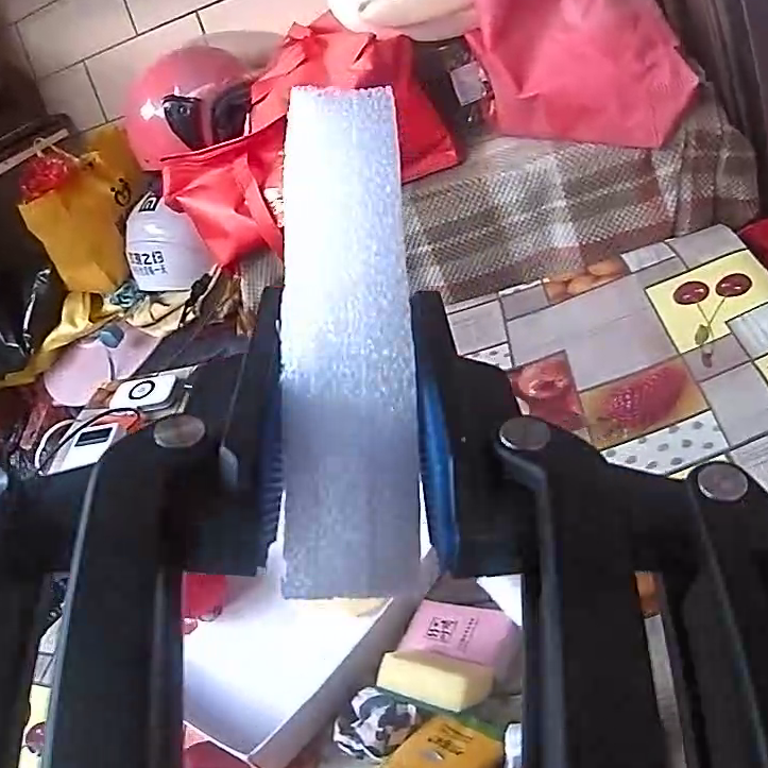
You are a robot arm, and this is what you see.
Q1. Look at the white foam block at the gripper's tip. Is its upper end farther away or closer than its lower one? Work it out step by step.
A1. Ends: upper column 338, row 86; lower column 351, row 597
Axis, lower to upper (right, down, forward): x=-0.05, y=-0.96, z=0.26
Result: farther away

